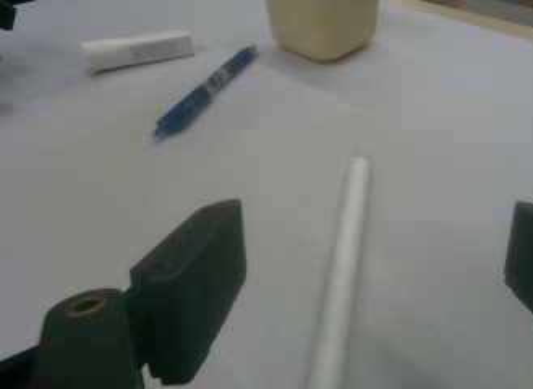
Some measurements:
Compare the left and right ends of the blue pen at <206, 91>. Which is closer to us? Left
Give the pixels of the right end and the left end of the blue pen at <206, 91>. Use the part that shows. <255, 46> and <156, 138>
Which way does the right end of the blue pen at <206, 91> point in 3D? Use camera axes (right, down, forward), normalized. x=0.41, y=-0.69, z=0.60
